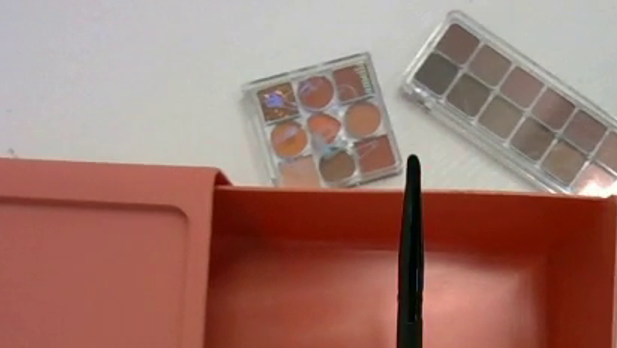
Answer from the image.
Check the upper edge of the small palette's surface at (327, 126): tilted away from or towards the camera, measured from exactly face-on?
away
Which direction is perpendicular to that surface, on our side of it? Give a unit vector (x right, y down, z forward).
(-0.15, -0.35, -0.92)
